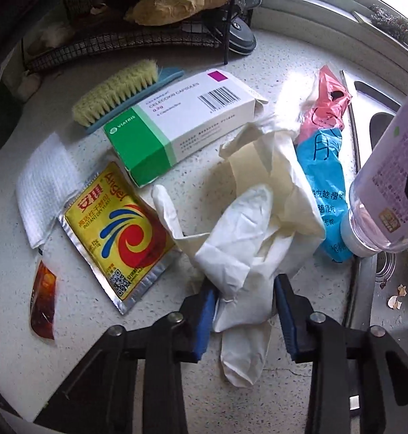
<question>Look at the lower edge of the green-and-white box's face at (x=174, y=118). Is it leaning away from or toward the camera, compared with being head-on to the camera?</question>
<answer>toward the camera</answer>
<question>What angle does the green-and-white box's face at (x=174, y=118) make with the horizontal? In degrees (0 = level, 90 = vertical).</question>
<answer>2 deg</answer>
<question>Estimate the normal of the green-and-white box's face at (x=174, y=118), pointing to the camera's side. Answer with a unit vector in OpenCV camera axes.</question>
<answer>x=-0.03, y=-0.28, z=-0.96</answer>
